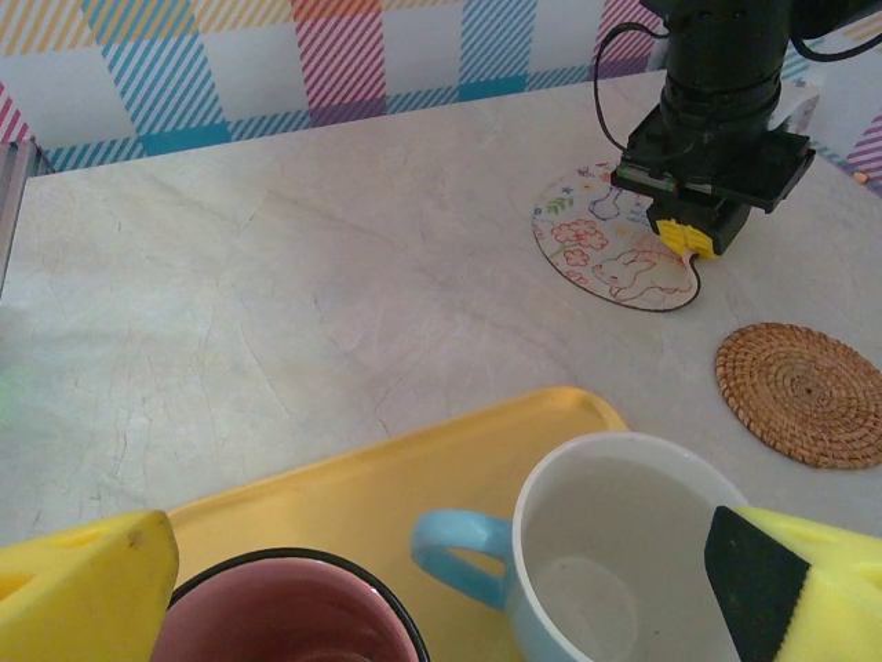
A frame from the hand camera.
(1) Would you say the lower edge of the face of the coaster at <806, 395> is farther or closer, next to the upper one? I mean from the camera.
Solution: Closer
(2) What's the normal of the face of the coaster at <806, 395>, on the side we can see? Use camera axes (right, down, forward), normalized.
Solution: x=0.02, y=-0.64, z=-0.77
